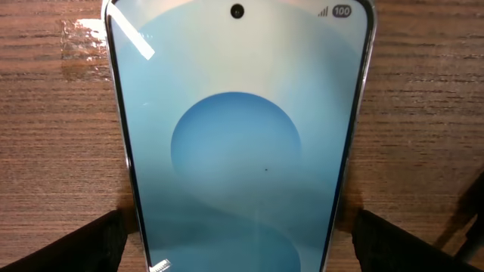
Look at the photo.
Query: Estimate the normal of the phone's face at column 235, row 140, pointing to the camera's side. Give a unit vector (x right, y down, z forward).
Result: [0.02, 0.35, -0.94]
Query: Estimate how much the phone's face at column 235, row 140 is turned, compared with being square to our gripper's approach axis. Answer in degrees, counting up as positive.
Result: 5
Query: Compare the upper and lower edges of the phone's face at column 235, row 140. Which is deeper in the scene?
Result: lower
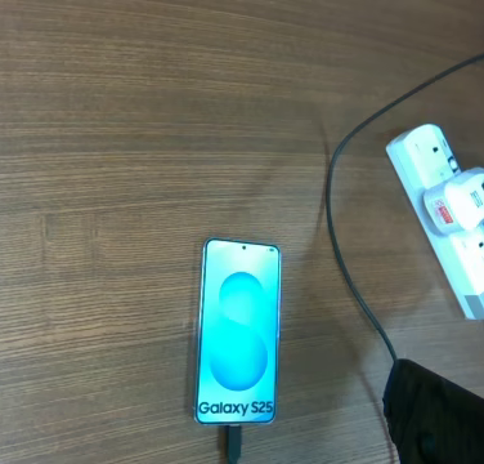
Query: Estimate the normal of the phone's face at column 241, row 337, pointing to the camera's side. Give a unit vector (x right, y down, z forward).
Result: [0.40, -0.15, -0.90]
